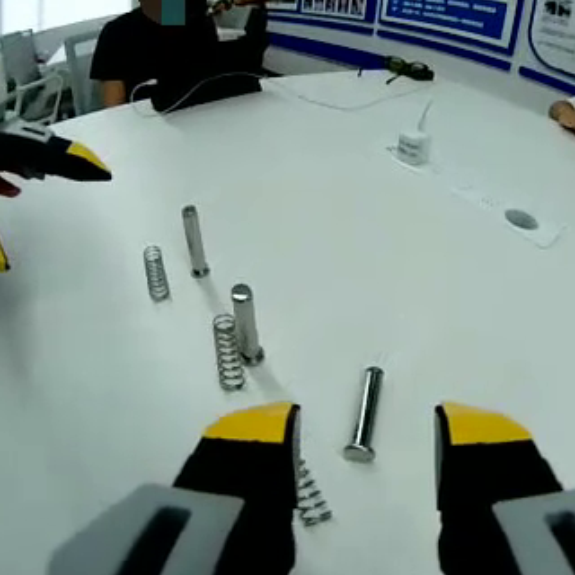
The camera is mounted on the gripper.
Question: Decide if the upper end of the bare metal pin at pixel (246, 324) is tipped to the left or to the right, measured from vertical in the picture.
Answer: left

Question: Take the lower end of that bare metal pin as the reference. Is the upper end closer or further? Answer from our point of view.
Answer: closer

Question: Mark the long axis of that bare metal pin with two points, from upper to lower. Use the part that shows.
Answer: (240, 284) and (252, 364)

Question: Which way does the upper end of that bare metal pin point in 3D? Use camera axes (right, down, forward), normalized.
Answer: x=-0.01, y=-0.72, z=-0.69

